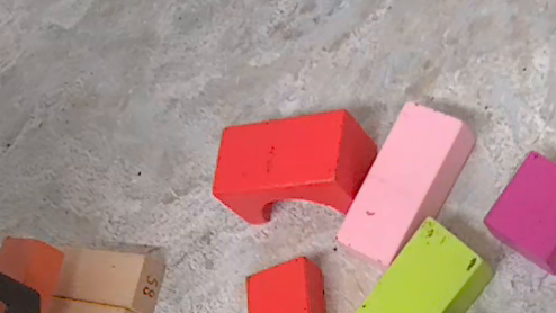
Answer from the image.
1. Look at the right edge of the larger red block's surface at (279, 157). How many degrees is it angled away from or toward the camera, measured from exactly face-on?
38° toward.
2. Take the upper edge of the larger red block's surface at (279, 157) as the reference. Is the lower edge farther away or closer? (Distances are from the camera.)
Closer.
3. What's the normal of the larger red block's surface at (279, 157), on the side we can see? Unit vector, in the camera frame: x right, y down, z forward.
(-0.57, -0.38, -0.73)
